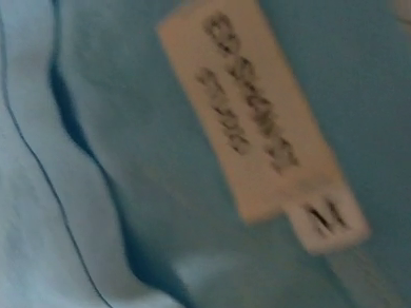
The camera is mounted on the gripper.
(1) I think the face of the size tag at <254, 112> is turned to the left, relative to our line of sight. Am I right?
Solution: Yep
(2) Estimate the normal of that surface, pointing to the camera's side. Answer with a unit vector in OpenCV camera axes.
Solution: (-0.30, 0.16, -0.94)
